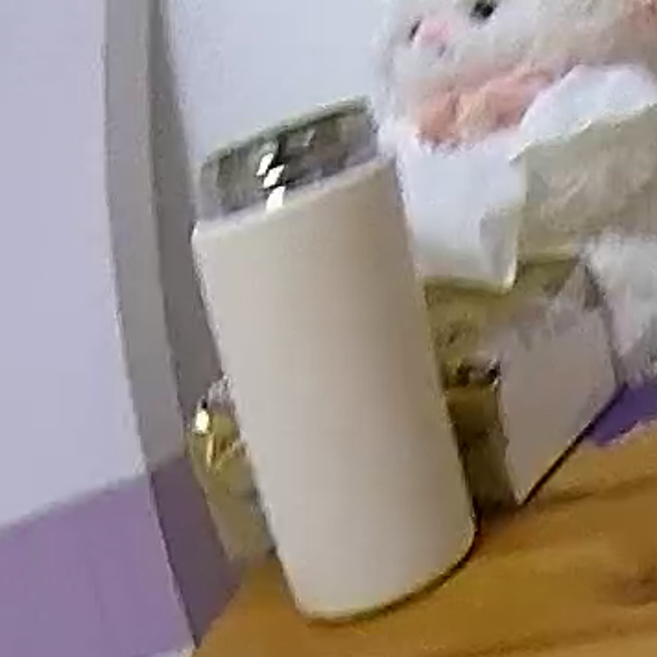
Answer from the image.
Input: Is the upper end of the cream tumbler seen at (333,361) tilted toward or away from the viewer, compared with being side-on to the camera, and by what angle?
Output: 15 degrees toward the viewer.
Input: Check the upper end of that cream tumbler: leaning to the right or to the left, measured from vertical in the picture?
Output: To the left.
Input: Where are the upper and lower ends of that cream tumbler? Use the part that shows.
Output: (293,120) and (391,602)
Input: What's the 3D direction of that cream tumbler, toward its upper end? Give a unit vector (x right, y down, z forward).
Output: (-0.27, -0.94, -0.23)
